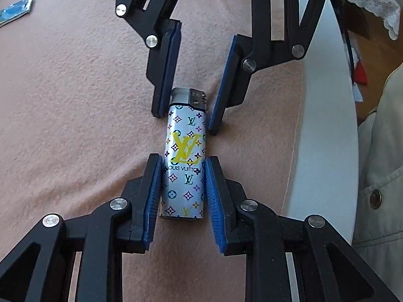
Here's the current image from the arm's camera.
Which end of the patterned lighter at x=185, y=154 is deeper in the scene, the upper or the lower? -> Upper.
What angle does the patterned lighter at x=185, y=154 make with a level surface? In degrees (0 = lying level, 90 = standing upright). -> 2°.
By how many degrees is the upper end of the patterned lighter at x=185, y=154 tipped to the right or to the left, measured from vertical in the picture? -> Right by 3°.
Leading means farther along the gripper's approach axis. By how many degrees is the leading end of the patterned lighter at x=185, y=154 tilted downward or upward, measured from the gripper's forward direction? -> Up by 42°.
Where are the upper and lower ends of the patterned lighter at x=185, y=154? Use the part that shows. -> x=188, y=87 and x=180, y=219
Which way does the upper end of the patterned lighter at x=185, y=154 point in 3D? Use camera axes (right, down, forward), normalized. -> [0.02, -0.94, 0.35]
